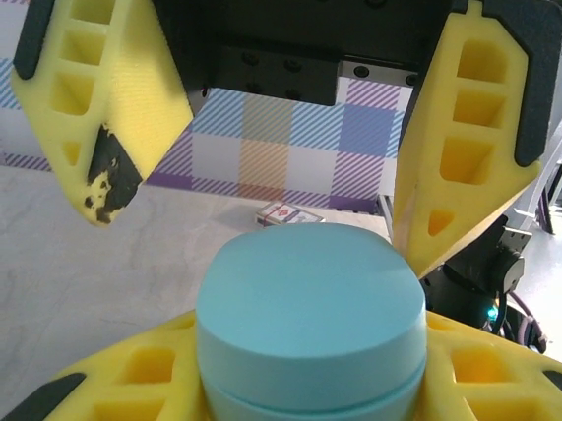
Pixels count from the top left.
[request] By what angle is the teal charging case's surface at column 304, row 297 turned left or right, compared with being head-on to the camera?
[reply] 0°
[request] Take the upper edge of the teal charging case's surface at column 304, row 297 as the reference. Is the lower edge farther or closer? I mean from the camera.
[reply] Closer
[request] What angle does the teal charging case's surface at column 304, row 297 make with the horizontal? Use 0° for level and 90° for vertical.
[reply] 8°
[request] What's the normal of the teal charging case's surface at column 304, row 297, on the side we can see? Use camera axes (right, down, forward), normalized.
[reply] [-0.03, -0.87, -0.50]
